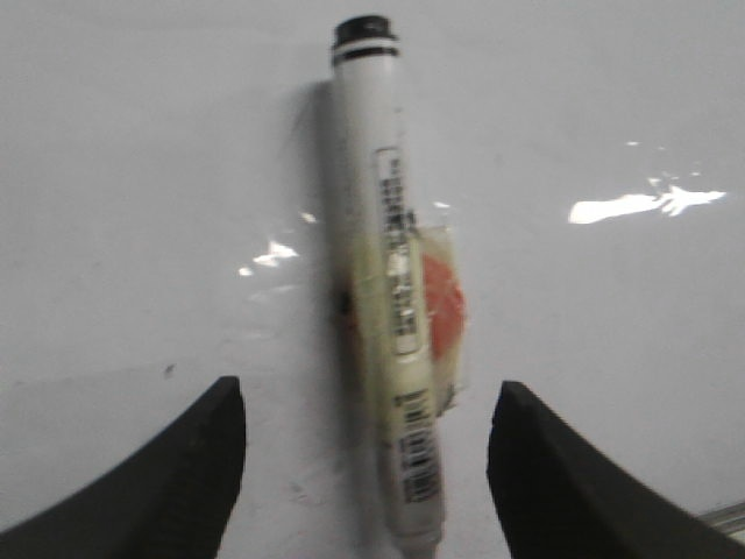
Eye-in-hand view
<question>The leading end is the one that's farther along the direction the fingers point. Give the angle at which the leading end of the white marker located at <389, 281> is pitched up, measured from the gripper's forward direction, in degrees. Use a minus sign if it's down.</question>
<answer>69</answer>
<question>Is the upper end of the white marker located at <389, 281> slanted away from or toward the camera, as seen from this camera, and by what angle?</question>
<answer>Toward by 3°</answer>
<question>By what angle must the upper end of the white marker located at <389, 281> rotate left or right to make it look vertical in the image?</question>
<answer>Turn it right by 7°</answer>
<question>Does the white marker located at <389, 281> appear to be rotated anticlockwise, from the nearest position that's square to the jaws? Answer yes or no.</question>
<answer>Yes</answer>
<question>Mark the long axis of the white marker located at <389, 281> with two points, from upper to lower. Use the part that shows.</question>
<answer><355, 18> and <424, 558></answer>
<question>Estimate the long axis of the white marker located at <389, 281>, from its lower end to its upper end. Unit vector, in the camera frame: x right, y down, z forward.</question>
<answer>[-0.13, -0.99, -0.04]</answer>
